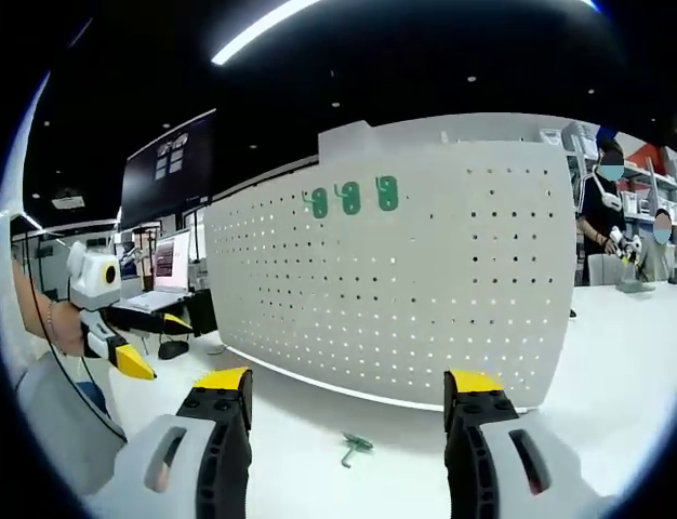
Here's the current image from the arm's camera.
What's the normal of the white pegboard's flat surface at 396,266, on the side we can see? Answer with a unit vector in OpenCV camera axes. x=-0.50, y=0.12, z=-0.86
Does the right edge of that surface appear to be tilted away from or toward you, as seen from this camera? toward
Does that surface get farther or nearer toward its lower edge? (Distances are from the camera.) farther
